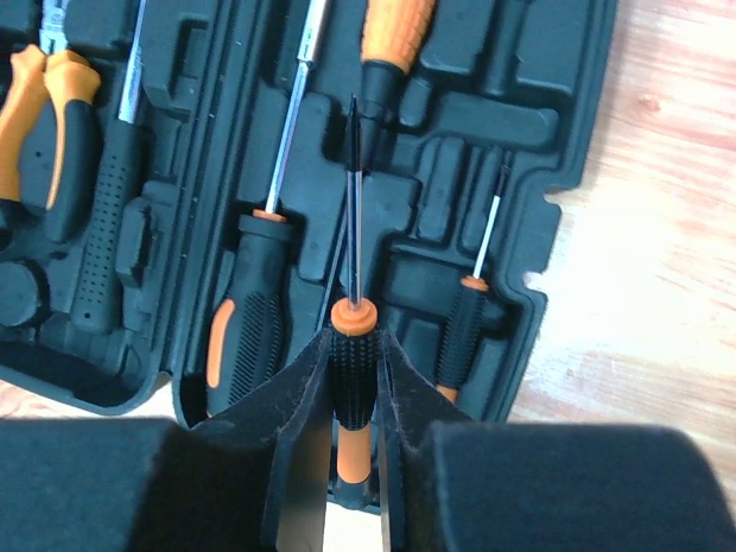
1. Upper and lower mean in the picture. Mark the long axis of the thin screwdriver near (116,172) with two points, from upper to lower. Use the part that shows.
(147,0) and (88,332)
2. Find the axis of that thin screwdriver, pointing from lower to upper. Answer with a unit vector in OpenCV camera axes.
[0.21, -0.98, -0.06]
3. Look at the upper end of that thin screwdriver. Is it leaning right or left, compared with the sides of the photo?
right
